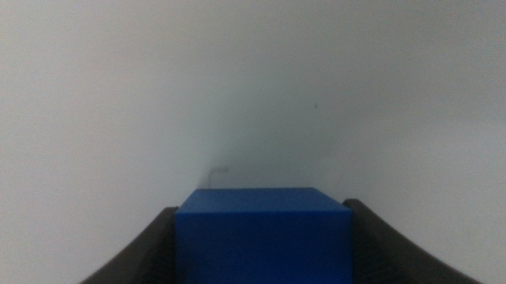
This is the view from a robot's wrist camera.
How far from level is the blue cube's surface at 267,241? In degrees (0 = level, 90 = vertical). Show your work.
Normal (right, down, forward): [0.07, 0.03, -1.00]
Up: [0.04, -0.03, -1.00]
Result: 4 deg
